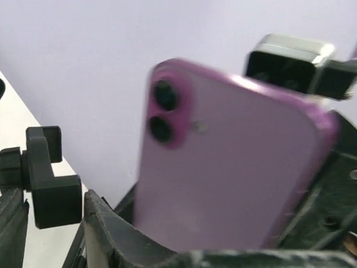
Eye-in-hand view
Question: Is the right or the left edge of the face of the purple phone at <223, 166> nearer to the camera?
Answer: Right.

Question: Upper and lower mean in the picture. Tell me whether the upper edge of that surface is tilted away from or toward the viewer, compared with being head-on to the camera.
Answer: Toward.

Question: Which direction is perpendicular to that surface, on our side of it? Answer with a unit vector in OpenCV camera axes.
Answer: [-0.59, 0.34, -0.73]

